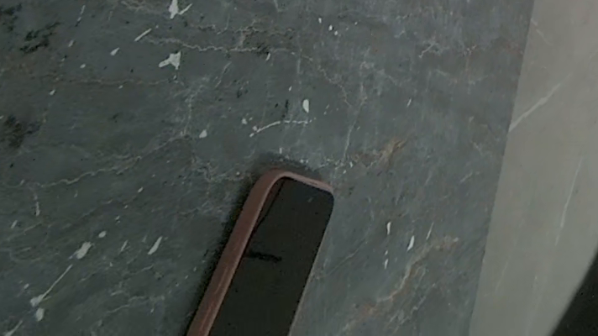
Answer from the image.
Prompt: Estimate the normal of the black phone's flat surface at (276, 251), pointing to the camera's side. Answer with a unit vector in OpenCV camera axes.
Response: [0.81, 0.14, -0.57]

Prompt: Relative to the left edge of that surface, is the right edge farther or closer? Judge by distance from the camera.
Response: farther

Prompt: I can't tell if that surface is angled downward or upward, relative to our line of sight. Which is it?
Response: down

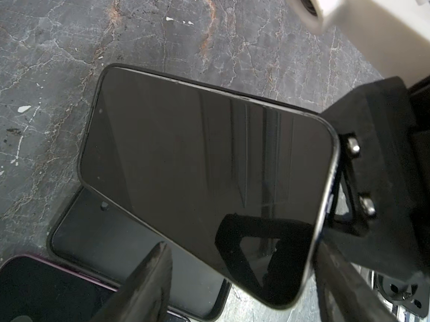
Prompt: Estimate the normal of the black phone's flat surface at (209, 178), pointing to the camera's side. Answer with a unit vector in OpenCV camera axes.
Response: [-0.51, 0.03, -0.86]

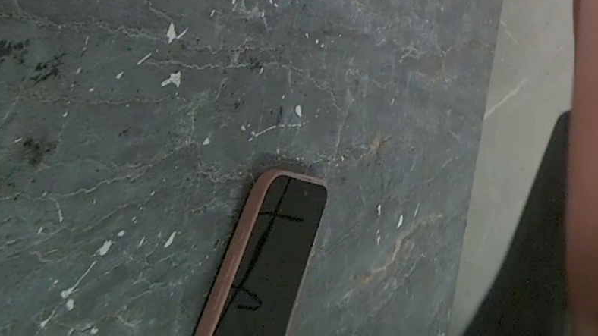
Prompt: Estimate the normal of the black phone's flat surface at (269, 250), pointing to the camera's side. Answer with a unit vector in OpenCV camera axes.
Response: [0.79, 0.15, -0.60]

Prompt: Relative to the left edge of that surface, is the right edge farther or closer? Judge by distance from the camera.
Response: farther

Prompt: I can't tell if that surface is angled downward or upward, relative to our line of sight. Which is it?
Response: down

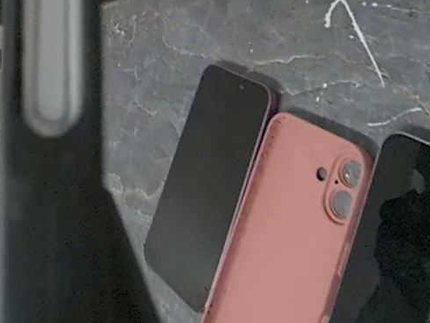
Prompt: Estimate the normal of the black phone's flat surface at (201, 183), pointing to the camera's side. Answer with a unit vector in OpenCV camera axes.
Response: [-0.66, -0.20, -0.73]

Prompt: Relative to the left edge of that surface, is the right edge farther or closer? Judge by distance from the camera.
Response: closer

